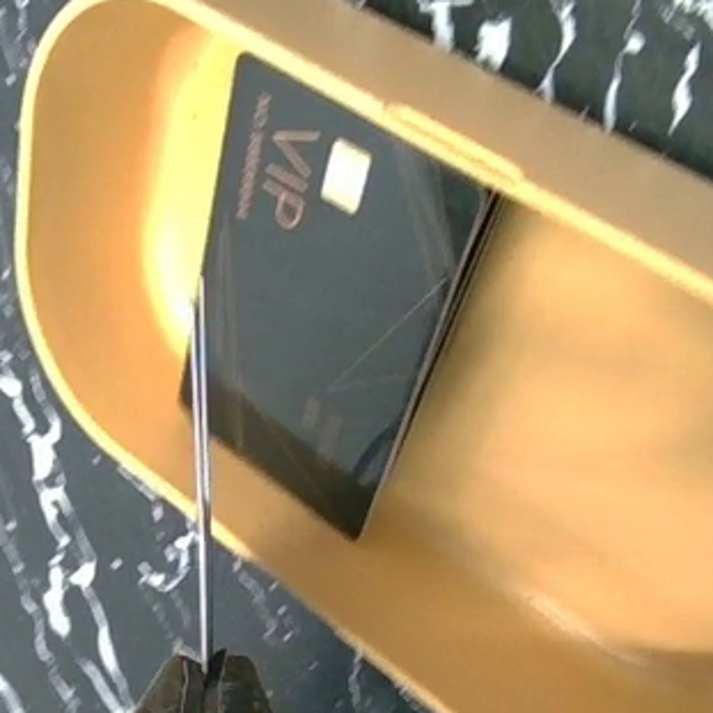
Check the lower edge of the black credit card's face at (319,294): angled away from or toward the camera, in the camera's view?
away from the camera
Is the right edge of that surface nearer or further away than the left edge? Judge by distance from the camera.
nearer
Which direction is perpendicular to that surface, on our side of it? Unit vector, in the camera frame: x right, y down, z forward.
[-0.57, 0.31, -0.76]
